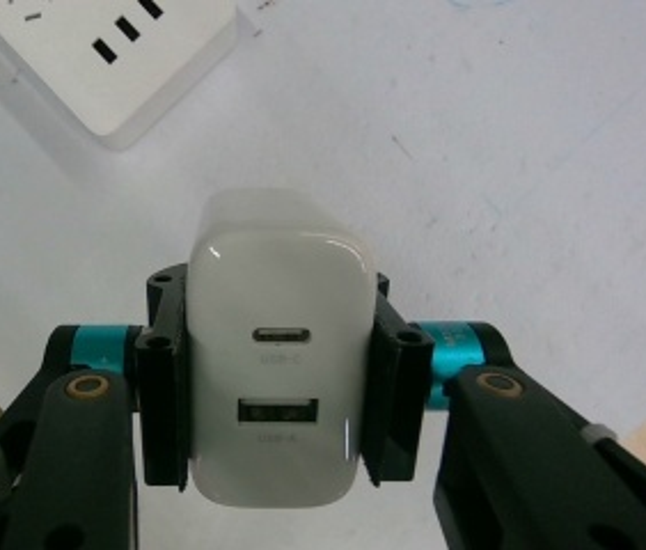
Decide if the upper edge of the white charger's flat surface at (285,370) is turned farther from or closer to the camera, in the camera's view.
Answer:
Closer to the camera
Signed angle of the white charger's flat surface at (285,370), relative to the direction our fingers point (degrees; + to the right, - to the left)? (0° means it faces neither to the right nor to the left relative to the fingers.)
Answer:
-2
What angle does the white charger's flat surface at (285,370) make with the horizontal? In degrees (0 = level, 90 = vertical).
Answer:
13 degrees
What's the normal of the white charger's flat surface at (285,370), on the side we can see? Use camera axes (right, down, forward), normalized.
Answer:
x=0.19, y=0.26, z=-0.95
